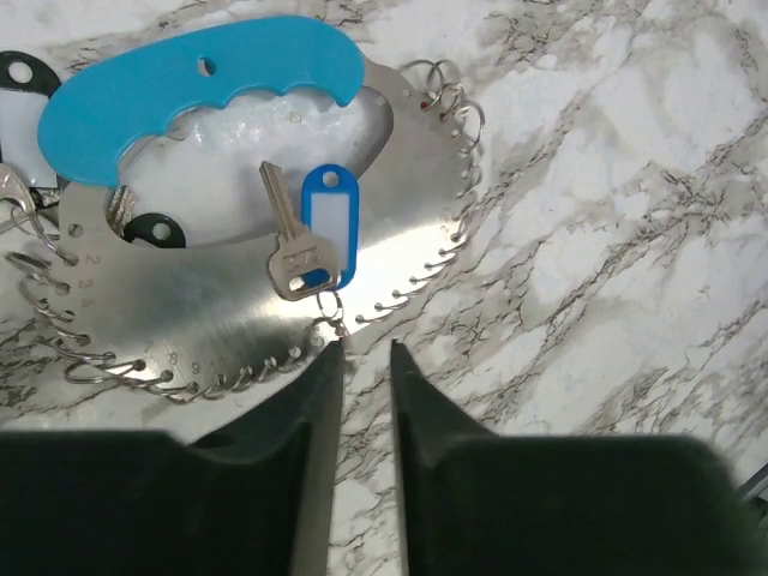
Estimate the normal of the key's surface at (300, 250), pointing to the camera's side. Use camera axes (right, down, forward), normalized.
(0.19, 0.20, -0.96)
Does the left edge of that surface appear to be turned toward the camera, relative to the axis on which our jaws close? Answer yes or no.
Yes.
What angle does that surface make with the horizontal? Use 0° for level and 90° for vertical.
16 deg.
